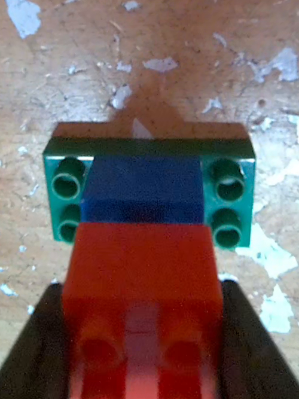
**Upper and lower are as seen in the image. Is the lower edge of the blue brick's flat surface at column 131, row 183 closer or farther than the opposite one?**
Closer

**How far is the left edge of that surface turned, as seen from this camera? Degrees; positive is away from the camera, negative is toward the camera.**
-1

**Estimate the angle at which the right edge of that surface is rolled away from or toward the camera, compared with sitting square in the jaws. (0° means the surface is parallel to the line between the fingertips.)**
1 degree away from the camera

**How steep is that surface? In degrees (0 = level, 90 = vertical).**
85 degrees

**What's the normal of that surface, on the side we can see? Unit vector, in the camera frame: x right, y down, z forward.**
[0.03, -0.84, -0.53]

